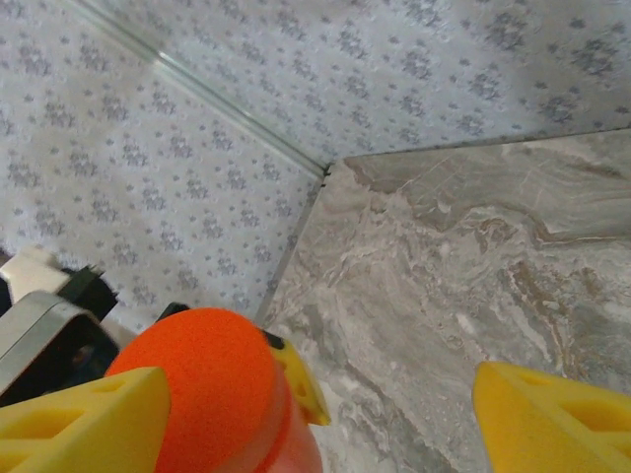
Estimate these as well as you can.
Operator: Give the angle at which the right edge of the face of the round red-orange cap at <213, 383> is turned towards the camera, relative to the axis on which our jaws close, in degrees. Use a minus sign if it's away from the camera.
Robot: 4
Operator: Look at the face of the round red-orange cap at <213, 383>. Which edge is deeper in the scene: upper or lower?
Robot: the upper edge
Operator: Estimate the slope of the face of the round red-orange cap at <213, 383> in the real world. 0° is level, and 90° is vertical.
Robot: 42°
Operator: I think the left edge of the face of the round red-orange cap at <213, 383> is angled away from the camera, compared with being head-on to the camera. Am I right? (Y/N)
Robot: Y
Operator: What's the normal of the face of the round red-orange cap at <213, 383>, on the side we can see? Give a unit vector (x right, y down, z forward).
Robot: x=-0.09, y=-0.66, z=-0.75
